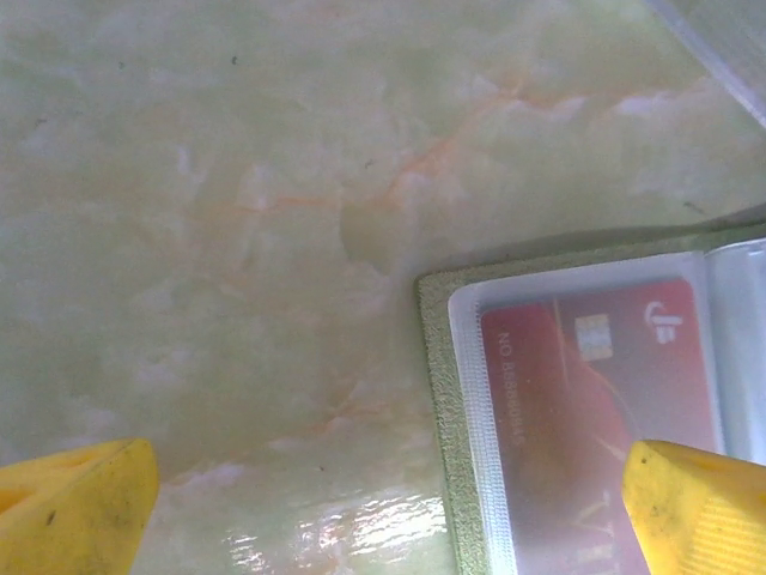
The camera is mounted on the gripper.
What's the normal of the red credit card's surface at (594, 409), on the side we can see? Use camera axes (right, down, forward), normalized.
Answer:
x=0.03, y=0.00, z=-1.00
